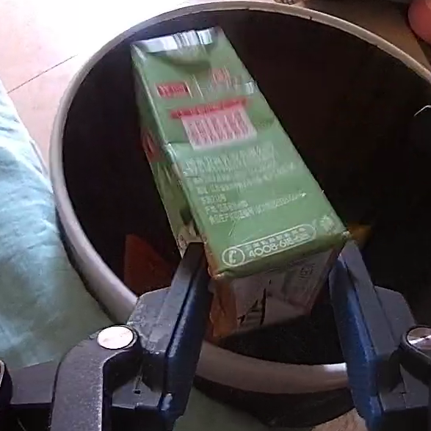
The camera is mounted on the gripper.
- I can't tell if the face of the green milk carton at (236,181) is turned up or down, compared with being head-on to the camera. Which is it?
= up
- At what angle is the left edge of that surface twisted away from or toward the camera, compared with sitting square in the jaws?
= toward the camera by 8°
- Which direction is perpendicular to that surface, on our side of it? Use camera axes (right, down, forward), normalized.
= (0.06, -0.50, -0.87)
